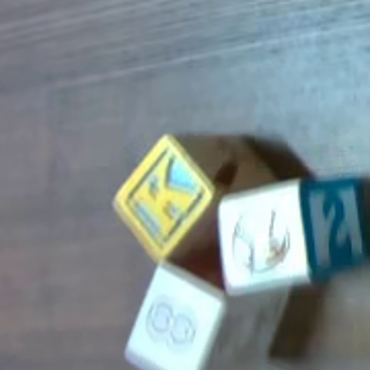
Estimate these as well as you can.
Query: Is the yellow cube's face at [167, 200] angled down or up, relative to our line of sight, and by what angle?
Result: Down by 3°.
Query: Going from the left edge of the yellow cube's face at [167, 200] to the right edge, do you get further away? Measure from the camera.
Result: No.
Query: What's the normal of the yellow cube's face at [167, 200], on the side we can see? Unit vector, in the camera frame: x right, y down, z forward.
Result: (-0.74, 0.02, -0.68)
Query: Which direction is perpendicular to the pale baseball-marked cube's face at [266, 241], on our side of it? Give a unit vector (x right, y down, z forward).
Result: (-0.72, 0.07, -0.69)
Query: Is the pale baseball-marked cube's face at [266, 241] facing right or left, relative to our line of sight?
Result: Left.
